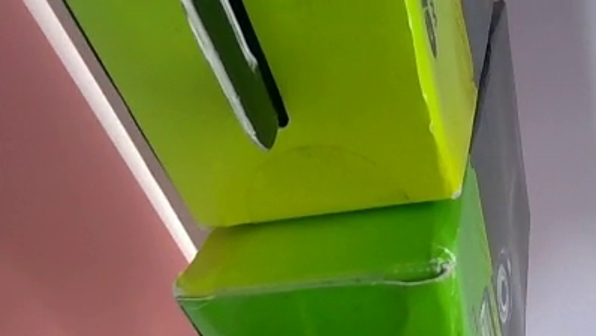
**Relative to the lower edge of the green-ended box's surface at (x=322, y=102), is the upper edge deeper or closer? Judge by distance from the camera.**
Closer

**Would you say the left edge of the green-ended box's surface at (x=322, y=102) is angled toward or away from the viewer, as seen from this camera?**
Away from the viewer

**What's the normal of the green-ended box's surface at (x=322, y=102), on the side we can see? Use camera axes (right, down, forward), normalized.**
(-0.29, 0.51, -0.81)

